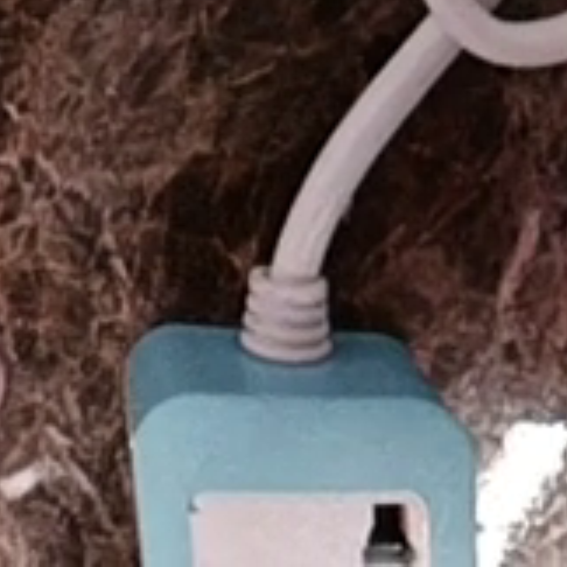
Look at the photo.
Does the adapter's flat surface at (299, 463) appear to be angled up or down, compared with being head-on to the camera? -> Down.
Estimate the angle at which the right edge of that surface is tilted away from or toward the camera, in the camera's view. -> Away by 7°.
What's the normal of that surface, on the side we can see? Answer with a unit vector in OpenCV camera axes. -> (0.10, 0.25, -0.96)
